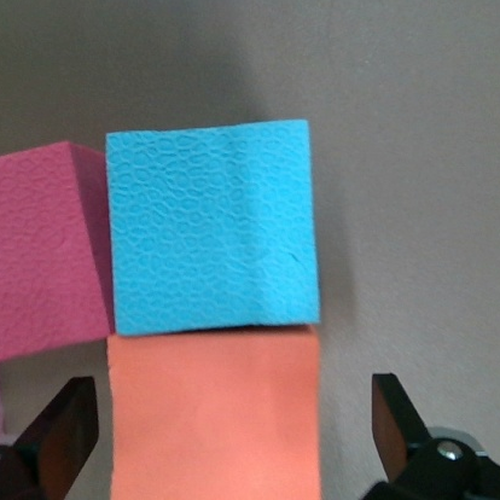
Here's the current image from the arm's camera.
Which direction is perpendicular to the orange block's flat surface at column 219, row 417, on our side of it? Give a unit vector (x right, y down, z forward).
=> (-0.01, 0.06, -1.00)
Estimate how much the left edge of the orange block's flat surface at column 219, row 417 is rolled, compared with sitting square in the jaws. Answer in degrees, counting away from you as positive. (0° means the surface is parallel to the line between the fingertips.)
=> -1
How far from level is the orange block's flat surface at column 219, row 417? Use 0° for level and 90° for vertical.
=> 1°
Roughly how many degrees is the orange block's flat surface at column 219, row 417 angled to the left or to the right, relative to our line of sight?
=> 4° left
